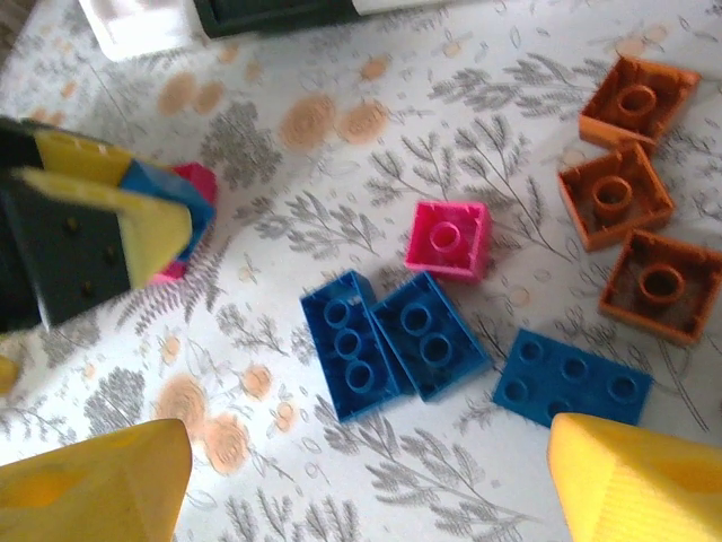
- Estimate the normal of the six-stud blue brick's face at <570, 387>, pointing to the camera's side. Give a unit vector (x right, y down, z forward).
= (-0.49, -0.28, -0.83)
